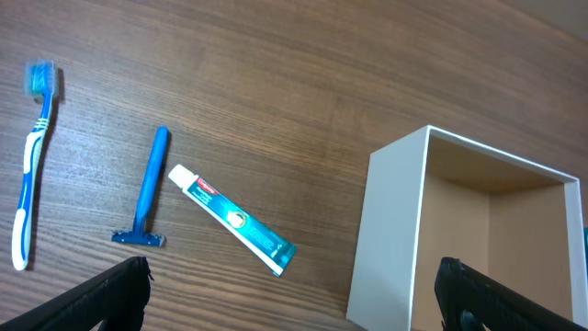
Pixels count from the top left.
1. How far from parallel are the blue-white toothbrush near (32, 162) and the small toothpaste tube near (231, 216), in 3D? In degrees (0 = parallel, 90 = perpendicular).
53 degrees
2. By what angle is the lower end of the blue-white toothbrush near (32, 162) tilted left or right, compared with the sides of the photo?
10 degrees left
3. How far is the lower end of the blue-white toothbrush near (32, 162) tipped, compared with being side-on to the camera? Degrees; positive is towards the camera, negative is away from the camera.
12
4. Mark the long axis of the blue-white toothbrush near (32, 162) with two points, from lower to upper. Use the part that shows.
(13, 270) and (50, 61)
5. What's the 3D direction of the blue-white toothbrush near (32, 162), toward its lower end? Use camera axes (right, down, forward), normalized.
[0.03, 0.98, -0.22]
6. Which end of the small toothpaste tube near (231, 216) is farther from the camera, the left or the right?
Right
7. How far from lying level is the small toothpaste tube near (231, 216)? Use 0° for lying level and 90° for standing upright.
7 degrees
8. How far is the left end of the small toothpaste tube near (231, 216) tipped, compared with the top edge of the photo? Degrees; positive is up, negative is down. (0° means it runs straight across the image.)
38
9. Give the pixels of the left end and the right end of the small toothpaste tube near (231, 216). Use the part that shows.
(172, 169) and (290, 262)
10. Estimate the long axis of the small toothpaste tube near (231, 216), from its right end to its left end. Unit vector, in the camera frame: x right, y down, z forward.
[-0.74, -0.64, -0.19]
